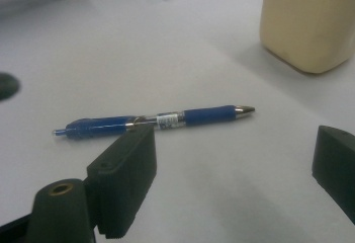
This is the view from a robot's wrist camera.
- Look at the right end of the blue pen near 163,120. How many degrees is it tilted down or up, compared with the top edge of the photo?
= 6 deg up.
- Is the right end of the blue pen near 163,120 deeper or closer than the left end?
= Closer.
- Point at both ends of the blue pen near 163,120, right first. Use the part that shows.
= 254,110 and 52,132
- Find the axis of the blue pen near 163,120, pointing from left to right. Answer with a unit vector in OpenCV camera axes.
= [0.99, -0.11, -0.07]
